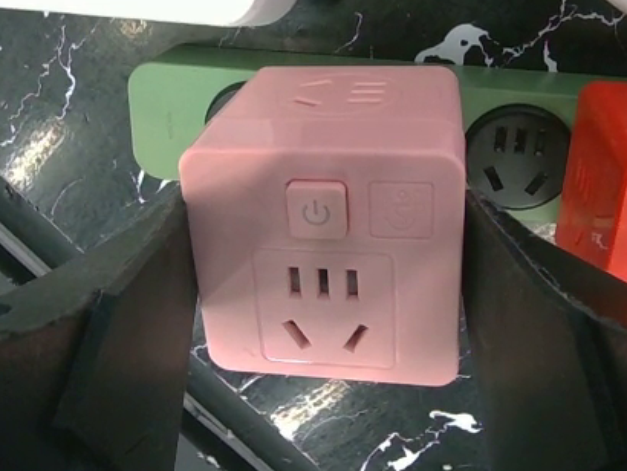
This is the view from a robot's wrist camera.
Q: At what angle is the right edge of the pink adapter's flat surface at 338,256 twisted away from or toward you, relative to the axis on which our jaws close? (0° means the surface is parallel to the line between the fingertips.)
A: Toward me by 7 deg.
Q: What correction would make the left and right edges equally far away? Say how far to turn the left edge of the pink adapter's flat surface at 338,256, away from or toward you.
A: Turn it toward me by 9 deg.
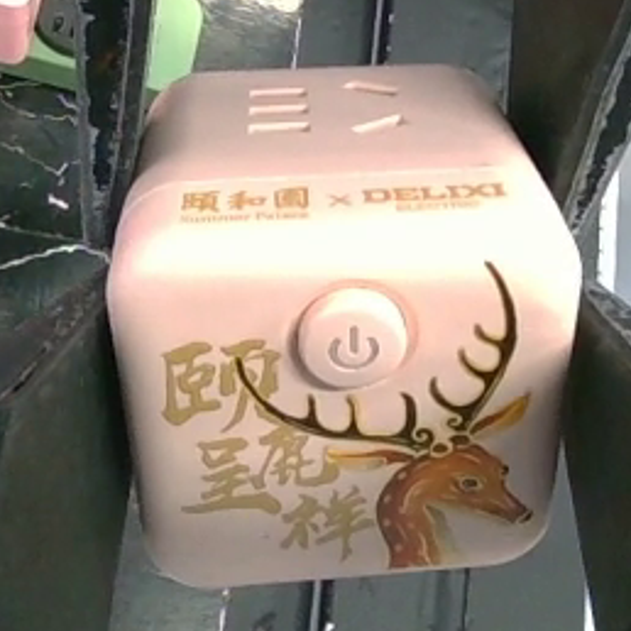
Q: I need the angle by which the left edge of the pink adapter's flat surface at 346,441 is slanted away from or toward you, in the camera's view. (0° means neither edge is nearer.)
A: Toward me by 6 deg.
